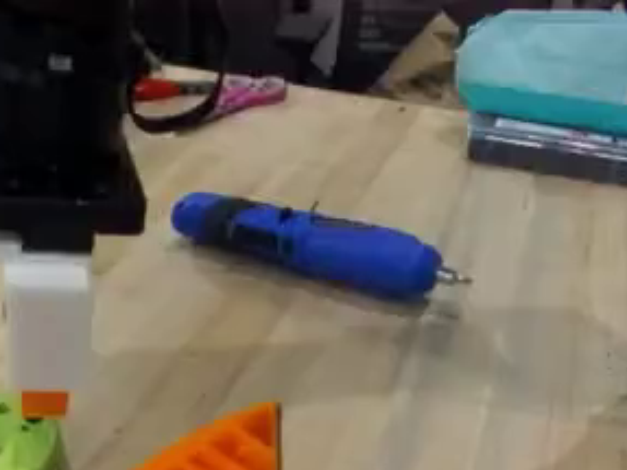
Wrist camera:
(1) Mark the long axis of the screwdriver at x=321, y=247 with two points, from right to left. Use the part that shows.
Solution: x=469, y=286 and x=173, y=208
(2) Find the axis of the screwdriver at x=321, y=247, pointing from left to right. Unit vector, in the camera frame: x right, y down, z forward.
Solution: x=0.90, y=0.23, z=-0.36
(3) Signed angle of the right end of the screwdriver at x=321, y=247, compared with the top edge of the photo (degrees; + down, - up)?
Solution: 15
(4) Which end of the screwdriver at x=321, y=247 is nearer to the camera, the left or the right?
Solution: Right
